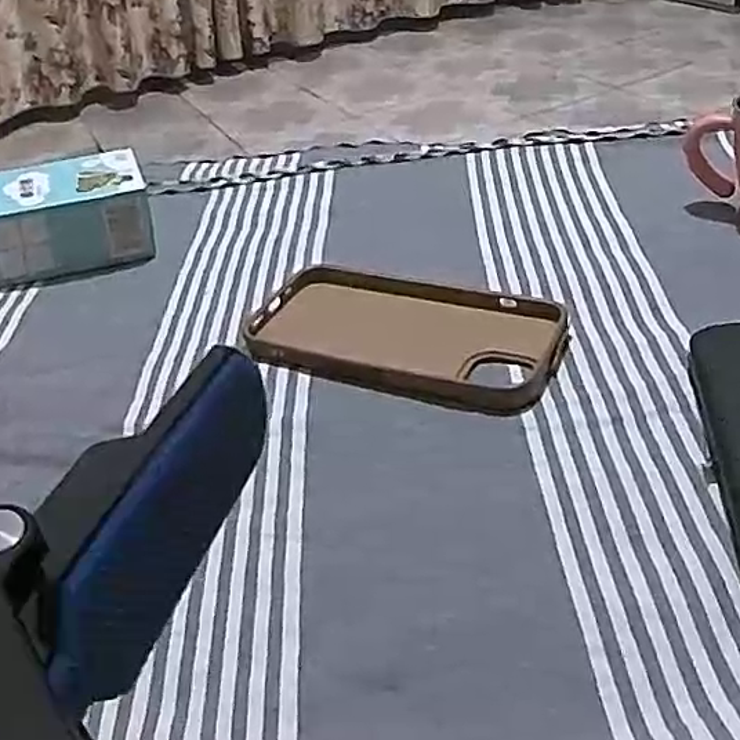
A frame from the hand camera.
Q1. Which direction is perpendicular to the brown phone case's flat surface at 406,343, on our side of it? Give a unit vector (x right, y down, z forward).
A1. (-0.14, -0.80, -0.59)

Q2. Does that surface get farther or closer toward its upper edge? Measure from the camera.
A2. Farther.

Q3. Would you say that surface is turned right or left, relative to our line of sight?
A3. Left.

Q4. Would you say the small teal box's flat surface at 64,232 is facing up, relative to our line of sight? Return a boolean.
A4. False

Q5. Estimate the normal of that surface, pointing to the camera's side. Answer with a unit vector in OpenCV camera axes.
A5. (0.38, 0.47, -0.80)

